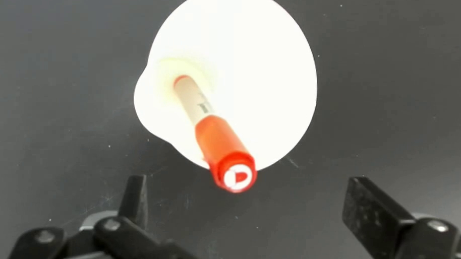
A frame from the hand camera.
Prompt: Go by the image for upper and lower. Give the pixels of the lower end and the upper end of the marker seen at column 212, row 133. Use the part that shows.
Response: column 245, row 190 and column 180, row 76

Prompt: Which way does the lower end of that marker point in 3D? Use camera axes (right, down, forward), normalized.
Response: (0.31, 0.46, -0.83)

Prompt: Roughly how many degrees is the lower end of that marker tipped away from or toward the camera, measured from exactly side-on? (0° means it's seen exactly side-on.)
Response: Toward by 60°.

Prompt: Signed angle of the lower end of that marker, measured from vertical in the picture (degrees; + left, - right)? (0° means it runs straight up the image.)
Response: -30

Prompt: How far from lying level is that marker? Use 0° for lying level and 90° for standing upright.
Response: 62°.

